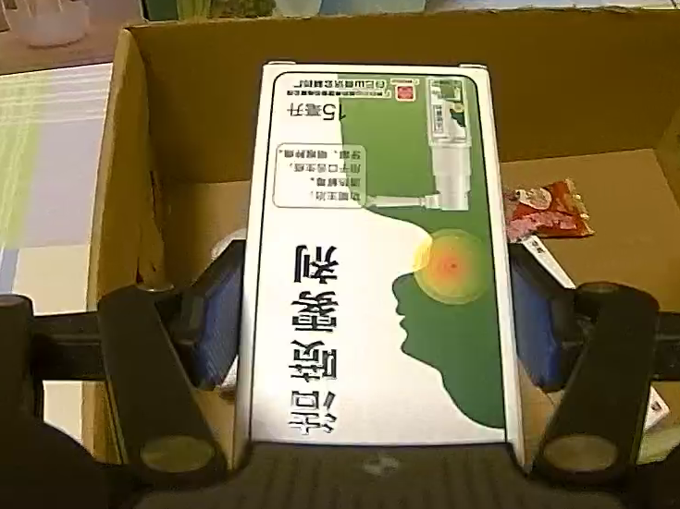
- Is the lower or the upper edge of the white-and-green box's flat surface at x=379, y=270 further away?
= Upper
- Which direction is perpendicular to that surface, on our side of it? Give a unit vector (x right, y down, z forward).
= x=-0.01, y=-0.40, z=-0.92
